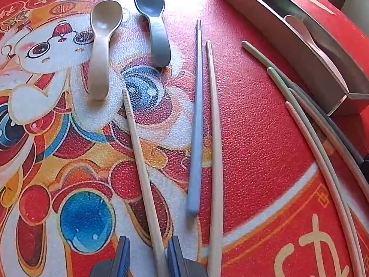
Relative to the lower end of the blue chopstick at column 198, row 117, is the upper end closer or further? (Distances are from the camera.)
Further

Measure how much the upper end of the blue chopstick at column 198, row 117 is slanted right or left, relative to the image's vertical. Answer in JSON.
{"direction": "right", "degrees": 2}

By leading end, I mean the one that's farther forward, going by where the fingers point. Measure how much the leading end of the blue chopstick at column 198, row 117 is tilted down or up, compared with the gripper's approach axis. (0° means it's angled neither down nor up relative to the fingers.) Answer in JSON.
{"direction": "up", "degrees": 54}

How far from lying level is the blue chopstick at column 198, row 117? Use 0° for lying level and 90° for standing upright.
0°

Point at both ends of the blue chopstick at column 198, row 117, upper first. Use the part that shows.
column 198, row 19 and column 191, row 217

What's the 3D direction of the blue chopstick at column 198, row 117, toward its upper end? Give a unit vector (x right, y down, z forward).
[0.07, -0.83, 0.55]

